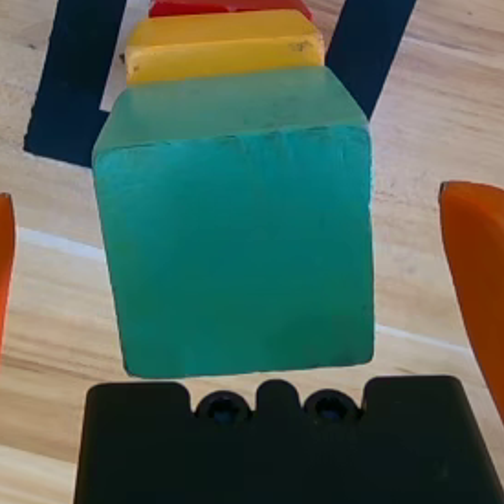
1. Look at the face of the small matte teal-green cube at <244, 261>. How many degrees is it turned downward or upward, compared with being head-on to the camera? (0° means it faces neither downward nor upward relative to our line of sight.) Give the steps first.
Normal (right, down, forward): (0.08, 0.39, -0.92)
Result: Downward by 24 degrees
